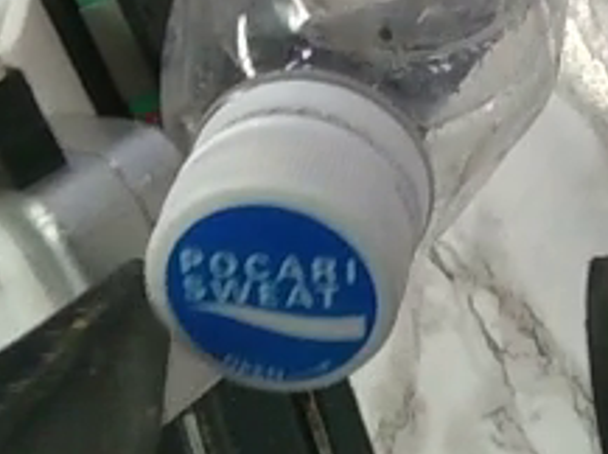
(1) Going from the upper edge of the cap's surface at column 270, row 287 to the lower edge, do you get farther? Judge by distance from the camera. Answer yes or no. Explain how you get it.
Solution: Normal (right, down, forward): [-0.16, 0.50, -0.85]
Result: yes
